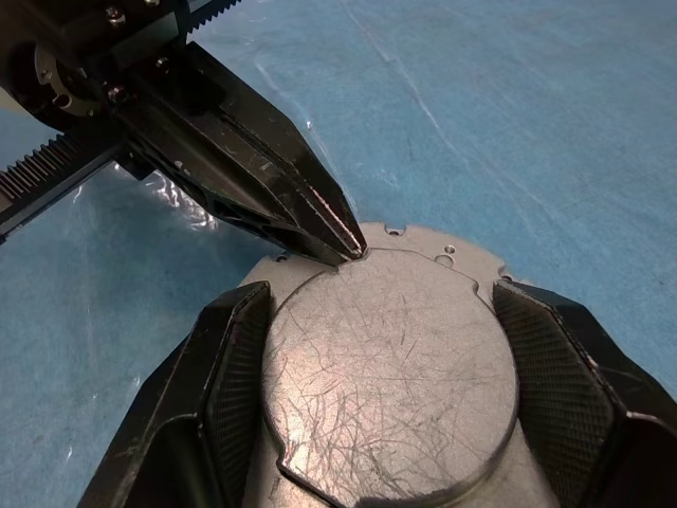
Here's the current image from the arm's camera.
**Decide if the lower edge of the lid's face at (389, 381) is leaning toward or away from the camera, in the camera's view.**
toward

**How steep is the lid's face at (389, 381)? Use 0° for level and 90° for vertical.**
6°

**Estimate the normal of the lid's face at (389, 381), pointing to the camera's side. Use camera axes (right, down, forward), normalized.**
x=-0.03, y=-0.66, z=-0.75

